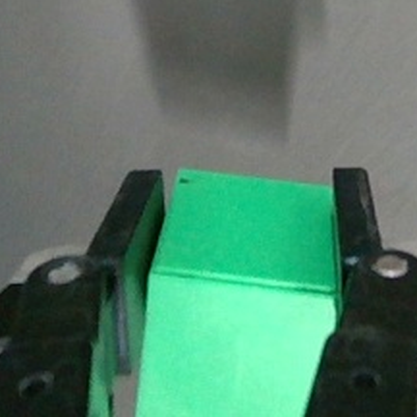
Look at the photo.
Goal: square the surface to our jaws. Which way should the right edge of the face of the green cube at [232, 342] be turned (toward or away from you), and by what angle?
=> turn it toward me by 1°
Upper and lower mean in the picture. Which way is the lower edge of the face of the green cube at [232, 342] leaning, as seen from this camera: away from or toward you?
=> away from me
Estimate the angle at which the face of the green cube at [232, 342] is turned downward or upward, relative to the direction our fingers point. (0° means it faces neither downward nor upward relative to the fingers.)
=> downward by 1°
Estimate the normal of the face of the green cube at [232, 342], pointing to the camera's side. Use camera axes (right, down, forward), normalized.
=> x=-0.09, y=0.40, z=-0.91
